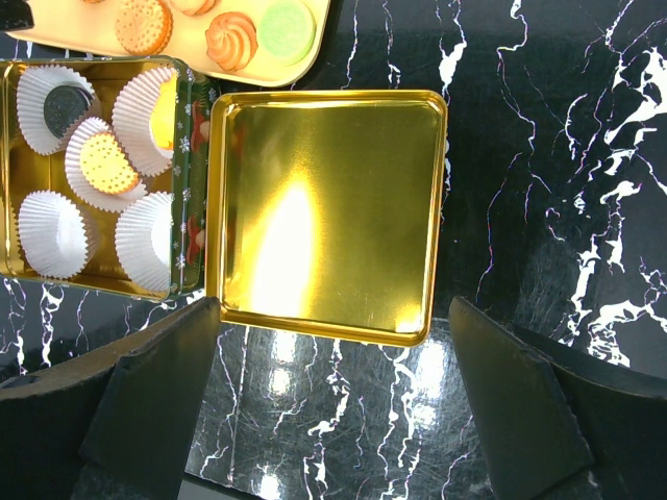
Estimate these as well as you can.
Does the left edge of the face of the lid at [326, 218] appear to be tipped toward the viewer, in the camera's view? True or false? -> False
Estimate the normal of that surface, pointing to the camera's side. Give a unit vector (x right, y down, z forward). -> x=-0.27, y=0.08, z=-0.96
